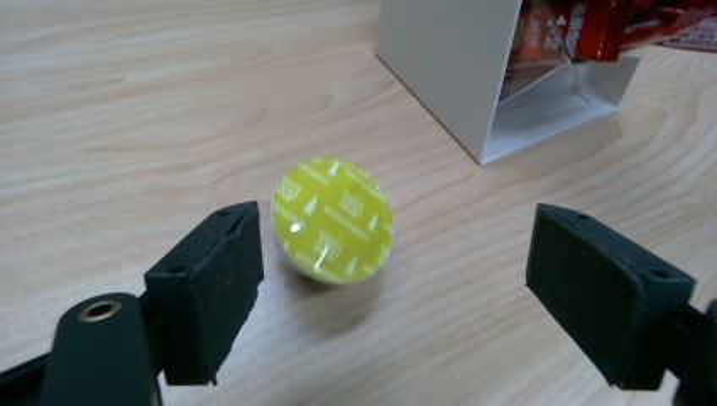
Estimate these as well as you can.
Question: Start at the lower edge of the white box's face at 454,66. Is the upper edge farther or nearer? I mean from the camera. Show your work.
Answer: Normal (right, down, forward): [-0.87, 0.34, -0.36]
Result: nearer

